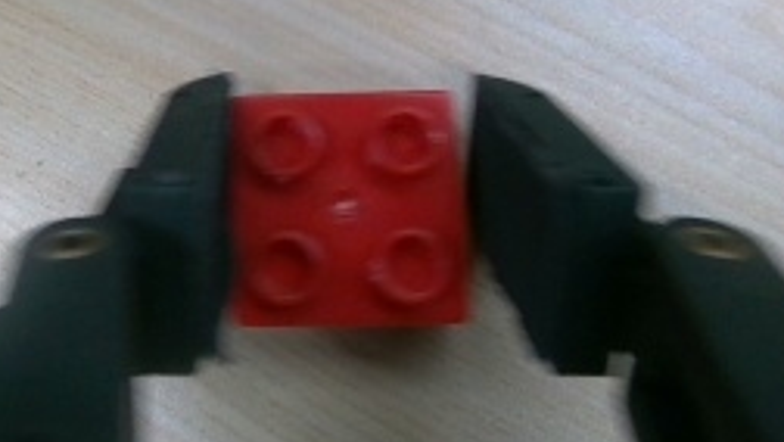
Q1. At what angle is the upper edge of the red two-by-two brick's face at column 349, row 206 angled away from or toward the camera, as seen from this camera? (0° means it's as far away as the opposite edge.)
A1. 3 degrees away.

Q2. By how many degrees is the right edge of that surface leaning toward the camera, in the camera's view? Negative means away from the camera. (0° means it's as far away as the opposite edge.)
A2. -3

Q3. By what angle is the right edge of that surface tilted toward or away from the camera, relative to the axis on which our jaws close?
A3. 2 degrees toward.

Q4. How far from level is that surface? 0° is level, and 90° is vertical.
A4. 1 degree.

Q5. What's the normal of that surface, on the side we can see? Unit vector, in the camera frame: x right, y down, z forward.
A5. (0.12, -0.03, -0.99)

